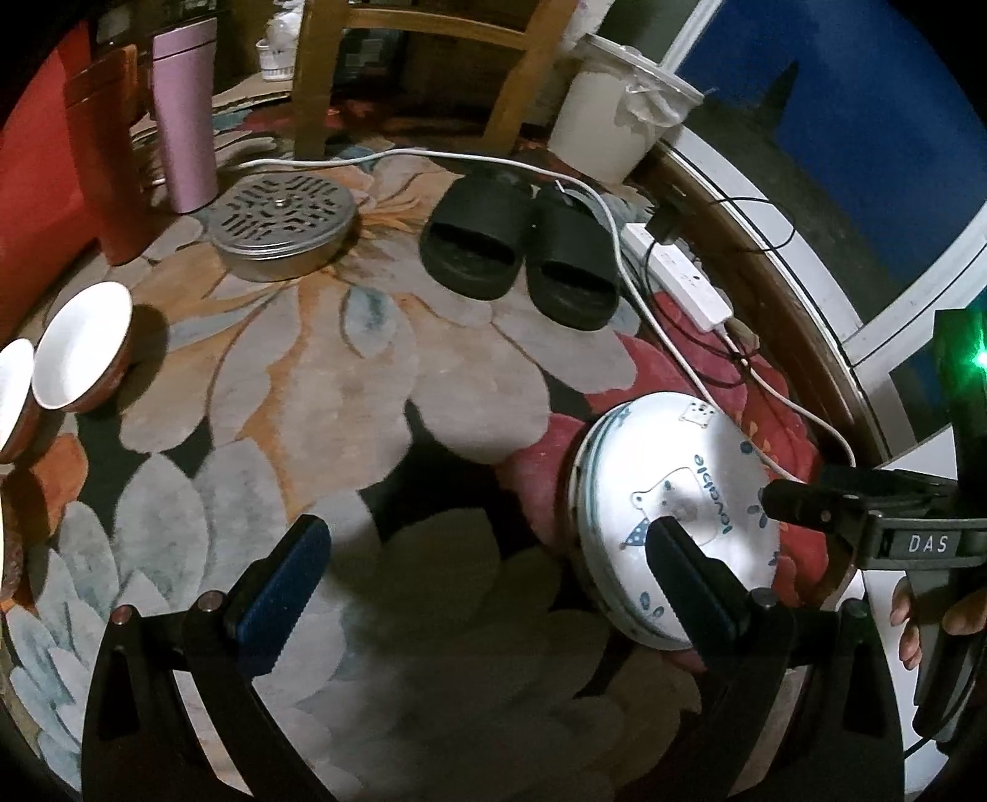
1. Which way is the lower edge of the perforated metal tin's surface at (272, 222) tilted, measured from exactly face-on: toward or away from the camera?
Toward
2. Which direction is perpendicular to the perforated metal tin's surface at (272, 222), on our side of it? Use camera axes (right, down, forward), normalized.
[0.30, -0.49, -0.82]
